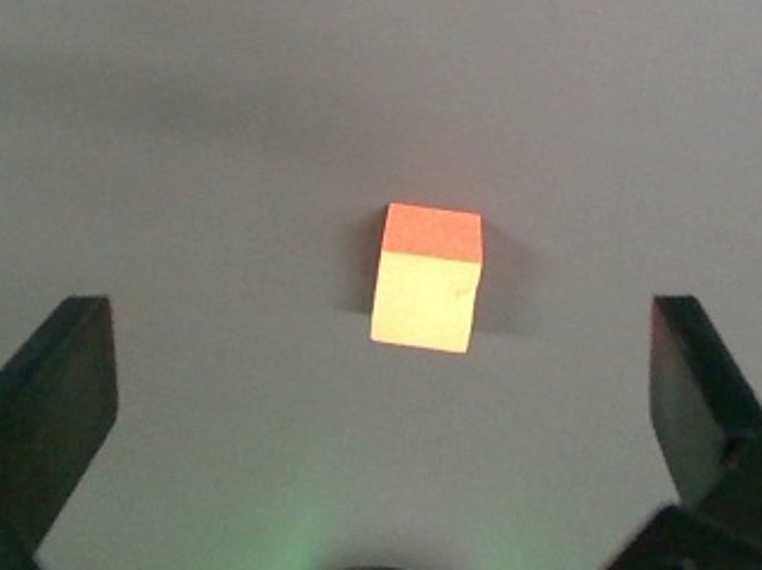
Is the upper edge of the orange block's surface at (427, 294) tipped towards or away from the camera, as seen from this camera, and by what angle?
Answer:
towards the camera by 32°
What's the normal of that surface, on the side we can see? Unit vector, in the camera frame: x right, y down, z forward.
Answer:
x=-0.06, y=0.52, z=-0.85
